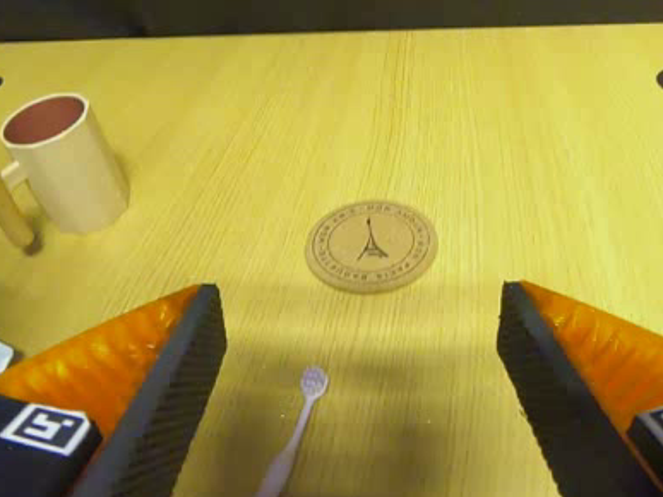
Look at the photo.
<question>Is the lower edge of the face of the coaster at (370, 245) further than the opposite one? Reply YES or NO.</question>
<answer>NO</answer>
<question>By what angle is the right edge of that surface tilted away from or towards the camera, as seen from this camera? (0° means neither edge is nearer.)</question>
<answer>6 degrees towards</answer>
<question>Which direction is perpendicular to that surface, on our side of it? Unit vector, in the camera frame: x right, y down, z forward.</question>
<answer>x=-0.13, y=-0.58, z=-0.80</answer>
